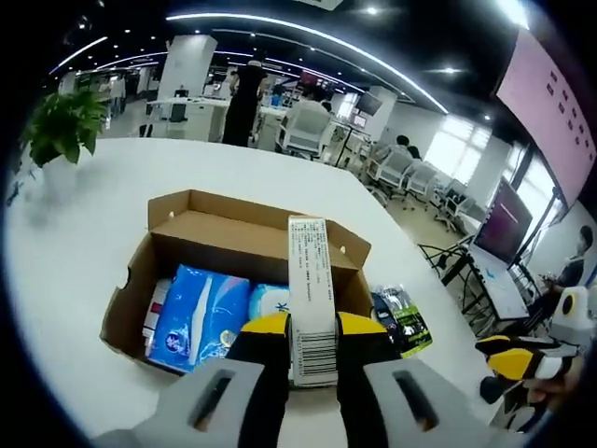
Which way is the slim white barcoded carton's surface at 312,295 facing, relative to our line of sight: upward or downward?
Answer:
up
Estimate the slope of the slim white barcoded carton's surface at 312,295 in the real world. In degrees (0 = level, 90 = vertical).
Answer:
28 degrees
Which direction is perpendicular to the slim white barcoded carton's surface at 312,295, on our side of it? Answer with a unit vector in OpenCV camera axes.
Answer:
(-0.01, -0.53, -0.85)
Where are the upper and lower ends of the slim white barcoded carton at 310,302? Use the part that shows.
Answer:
306,216 and 315,386
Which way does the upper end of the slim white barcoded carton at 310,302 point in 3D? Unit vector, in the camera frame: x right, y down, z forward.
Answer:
(-0.02, -0.85, 0.53)
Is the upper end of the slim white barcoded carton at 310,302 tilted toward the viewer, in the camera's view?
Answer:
no
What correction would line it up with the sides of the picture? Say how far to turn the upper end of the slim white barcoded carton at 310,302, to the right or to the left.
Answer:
turn it 3 degrees right
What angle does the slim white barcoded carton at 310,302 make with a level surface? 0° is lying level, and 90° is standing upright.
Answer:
22 degrees
